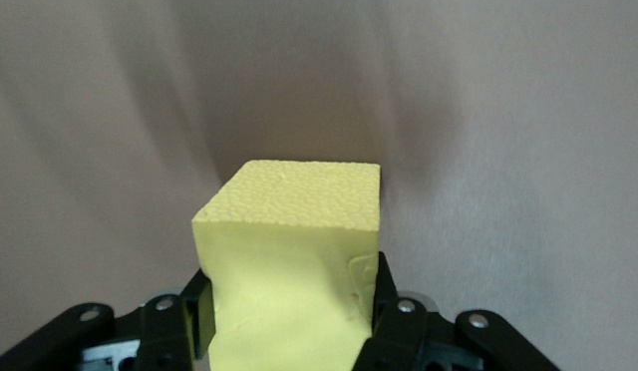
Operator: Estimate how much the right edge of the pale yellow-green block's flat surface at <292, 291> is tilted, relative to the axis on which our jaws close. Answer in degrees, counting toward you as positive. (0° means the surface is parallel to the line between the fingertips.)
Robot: 6
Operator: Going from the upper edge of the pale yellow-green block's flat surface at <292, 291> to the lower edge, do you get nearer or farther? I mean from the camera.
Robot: Farther
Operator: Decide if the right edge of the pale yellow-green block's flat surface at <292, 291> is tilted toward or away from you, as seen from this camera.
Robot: Toward me
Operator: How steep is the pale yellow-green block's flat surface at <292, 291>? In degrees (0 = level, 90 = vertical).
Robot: 4°
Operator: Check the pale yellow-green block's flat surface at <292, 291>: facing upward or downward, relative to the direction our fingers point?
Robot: Downward
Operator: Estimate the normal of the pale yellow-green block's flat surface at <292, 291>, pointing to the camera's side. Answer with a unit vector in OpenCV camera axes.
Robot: (-0.12, 0.39, -0.91)
